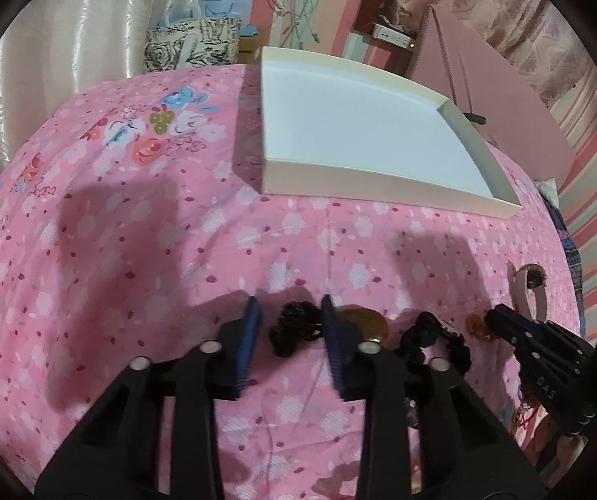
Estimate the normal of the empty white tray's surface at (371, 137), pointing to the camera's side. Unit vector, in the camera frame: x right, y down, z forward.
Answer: (0.21, -0.40, -0.89)
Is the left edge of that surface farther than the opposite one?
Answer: No.
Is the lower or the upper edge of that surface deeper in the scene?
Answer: The upper edge.
